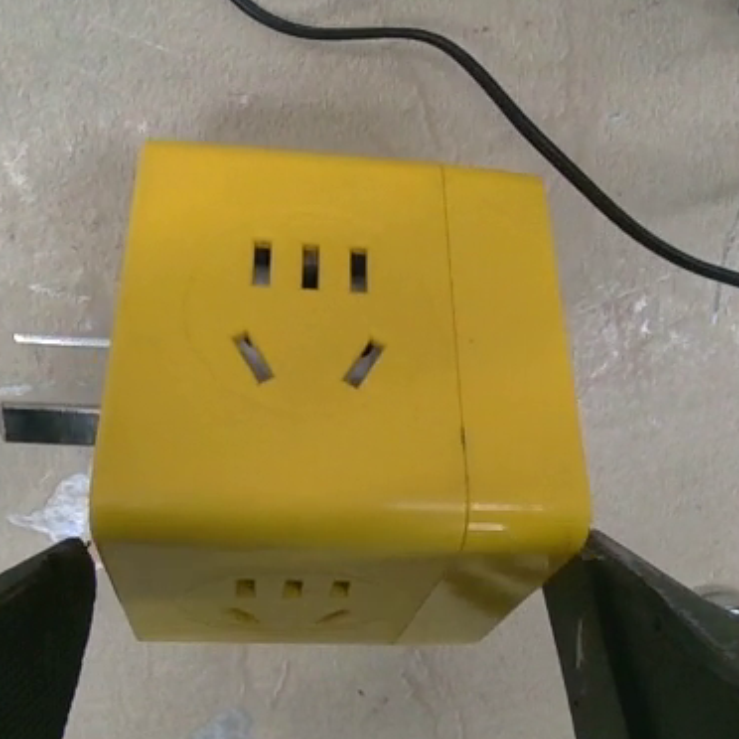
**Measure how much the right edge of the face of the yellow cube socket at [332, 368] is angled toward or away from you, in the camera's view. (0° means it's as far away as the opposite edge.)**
7° away.

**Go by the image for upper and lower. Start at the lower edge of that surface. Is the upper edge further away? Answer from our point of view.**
Yes.

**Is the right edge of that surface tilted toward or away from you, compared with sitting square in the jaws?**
Away.

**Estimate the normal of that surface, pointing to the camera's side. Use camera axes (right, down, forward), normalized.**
[0.15, -0.45, -0.88]

